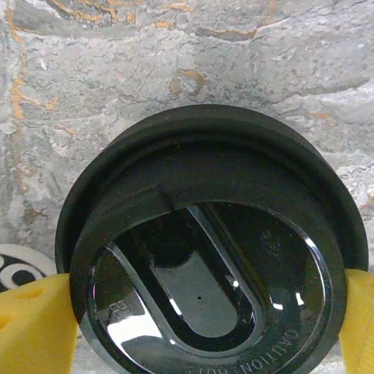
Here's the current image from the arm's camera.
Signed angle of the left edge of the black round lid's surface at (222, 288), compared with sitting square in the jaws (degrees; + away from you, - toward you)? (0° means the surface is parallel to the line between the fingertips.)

4

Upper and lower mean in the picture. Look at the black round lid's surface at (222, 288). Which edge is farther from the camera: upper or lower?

Lower.

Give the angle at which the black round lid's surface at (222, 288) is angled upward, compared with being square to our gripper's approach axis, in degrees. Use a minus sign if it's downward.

5

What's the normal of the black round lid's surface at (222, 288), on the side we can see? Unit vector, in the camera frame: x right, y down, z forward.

x=-0.11, y=0.42, z=-0.90

